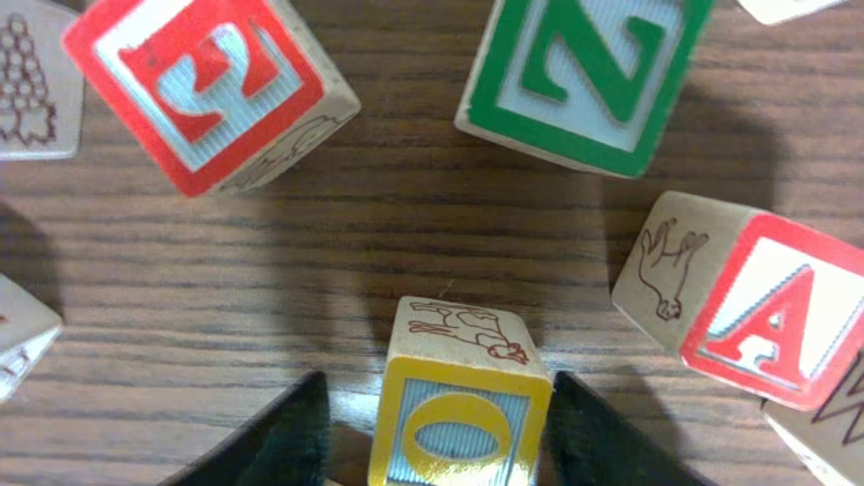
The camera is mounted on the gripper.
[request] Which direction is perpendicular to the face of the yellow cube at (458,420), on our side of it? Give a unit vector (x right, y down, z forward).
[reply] x=0.01, y=0.20, z=-0.98
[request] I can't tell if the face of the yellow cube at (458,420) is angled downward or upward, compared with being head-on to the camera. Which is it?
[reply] Down.
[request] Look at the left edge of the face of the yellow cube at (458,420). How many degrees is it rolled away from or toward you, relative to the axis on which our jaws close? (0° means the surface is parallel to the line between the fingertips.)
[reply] Toward by 1°.
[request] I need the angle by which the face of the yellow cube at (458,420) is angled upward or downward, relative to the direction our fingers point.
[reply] Up by 15°.
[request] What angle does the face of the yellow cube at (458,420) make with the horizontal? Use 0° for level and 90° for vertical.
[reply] 1°.
